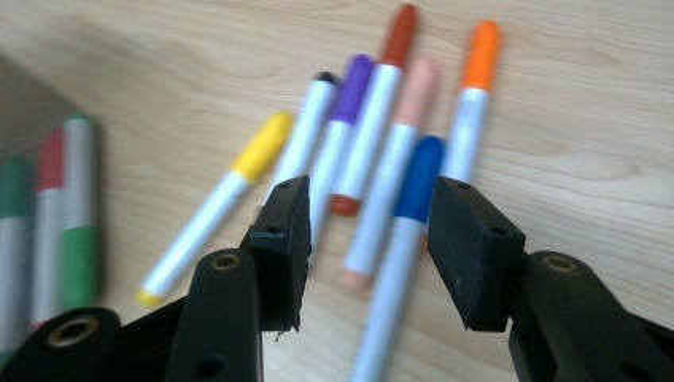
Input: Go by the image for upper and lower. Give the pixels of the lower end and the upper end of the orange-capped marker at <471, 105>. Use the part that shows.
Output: <455, 180> and <489, 21>
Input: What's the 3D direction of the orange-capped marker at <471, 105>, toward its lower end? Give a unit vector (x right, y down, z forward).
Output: x=-0.28, y=0.94, z=-0.21
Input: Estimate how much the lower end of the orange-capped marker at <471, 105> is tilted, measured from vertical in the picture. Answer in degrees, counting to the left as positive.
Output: 12
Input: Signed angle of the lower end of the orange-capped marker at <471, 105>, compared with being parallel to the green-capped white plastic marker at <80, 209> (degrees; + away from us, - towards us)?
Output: -5
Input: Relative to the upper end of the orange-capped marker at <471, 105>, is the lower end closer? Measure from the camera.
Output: yes
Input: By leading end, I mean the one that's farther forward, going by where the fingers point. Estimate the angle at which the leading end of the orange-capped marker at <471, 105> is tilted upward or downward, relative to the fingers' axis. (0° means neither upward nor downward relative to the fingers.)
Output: upward by 59 deg
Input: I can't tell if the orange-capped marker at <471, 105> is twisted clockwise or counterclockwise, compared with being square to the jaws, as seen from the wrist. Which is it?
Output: clockwise
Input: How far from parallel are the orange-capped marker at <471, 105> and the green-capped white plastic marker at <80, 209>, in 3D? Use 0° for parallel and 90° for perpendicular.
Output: 33 deg
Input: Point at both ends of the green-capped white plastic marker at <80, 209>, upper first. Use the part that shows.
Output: <80, 113> and <79, 307>
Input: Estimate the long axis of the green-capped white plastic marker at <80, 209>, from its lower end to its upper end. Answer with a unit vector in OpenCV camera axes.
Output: x=-0.26, y=-0.90, z=0.36
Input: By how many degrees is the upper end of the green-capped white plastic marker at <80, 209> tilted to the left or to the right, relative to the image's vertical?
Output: 0 deg
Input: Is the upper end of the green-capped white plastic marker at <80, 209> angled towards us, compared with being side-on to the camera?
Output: no
